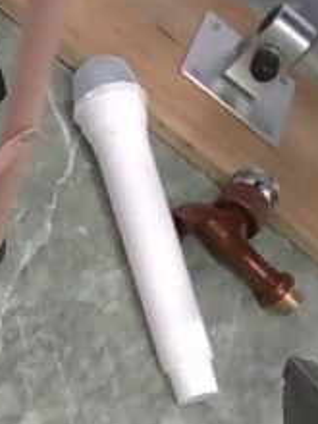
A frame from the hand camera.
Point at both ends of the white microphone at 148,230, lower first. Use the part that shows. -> 201,400 and 93,58
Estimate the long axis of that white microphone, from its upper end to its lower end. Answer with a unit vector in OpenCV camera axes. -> (0.29, 0.89, -0.36)
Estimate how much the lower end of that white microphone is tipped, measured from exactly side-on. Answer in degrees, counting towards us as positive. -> 21
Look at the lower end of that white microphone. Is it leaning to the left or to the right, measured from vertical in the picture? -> to the right
